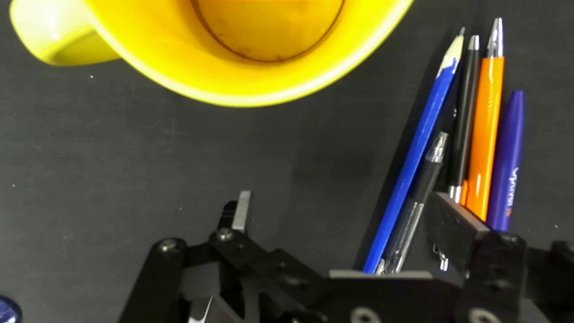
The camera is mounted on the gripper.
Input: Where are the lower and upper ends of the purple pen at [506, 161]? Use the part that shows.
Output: [497, 230] and [516, 90]
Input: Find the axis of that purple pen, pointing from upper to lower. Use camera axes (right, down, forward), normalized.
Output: (0.04, 0.97, 0.24)
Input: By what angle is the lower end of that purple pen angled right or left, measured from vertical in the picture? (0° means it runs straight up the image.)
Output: 8° left
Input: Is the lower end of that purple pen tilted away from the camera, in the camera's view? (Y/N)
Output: Y
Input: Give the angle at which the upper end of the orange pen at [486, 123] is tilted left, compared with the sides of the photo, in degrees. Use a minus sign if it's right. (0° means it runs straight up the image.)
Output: -7
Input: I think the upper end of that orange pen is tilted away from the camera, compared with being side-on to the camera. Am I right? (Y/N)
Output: N
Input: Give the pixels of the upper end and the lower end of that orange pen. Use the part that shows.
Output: [498, 17] and [474, 219]
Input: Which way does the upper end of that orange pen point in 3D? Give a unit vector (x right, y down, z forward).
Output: (-0.08, -0.95, -0.31)
